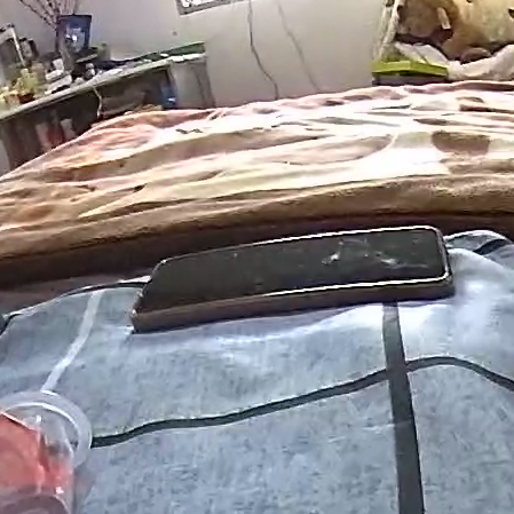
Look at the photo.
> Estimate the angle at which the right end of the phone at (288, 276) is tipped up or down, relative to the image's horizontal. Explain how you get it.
Ends: right (450, 260); left (128, 305)
Result: 8° up
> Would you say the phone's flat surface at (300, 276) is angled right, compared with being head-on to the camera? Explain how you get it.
Normal (right, down, forward): (-0.21, -0.90, -0.37)
Result: no
